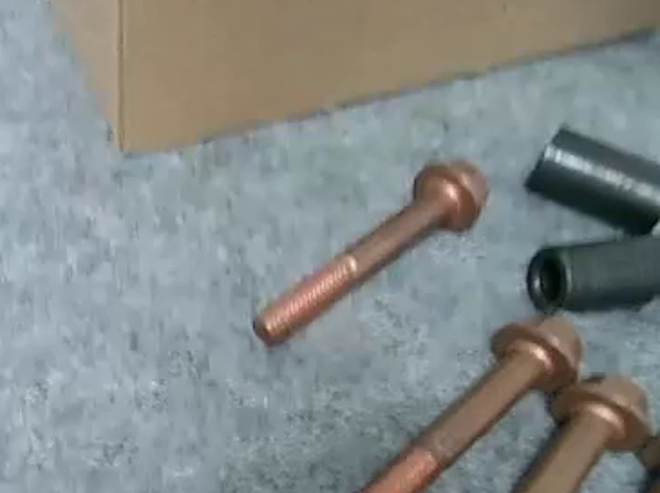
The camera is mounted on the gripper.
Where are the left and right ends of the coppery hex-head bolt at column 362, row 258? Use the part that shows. column 256, row 334 and column 481, row 173
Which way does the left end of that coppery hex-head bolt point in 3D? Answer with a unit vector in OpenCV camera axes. (-0.69, 0.49, -0.53)
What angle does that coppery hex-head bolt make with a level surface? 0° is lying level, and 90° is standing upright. 4°
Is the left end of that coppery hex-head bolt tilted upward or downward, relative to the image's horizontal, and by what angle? down by 36°
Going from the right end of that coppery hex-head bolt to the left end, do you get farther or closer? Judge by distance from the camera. closer
